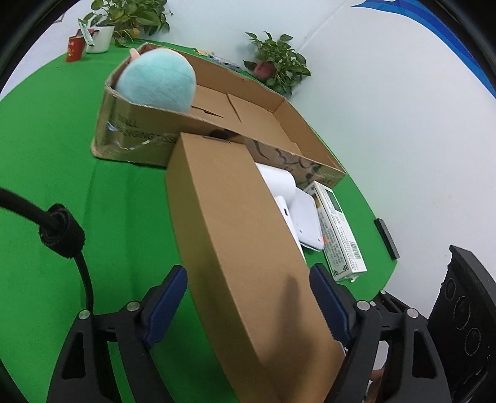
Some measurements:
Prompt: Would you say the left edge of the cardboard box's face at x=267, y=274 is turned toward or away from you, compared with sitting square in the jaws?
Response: toward

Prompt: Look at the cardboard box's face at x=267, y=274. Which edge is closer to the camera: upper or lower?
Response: the lower edge

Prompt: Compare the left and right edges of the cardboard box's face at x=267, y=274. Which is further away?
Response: the right edge

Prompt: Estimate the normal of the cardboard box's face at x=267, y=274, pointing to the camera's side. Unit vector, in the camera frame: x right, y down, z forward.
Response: [0.46, -0.60, -0.65]

